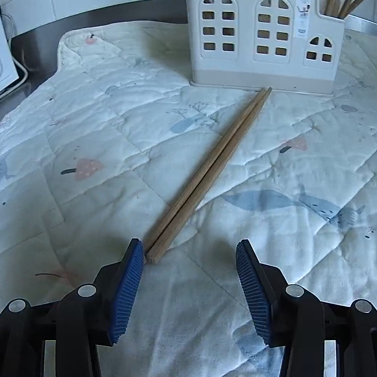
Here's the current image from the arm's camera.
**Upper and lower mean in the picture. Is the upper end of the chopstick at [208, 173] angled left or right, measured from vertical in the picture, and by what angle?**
Right by 35 degrees

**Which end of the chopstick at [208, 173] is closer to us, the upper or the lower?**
Lower

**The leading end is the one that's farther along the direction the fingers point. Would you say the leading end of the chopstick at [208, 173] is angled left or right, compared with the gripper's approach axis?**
Right

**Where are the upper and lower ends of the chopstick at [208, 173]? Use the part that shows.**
[268, 86] and [146, 259]

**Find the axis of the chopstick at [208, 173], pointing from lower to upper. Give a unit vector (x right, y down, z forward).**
(0.49, -0.66, 0.57)

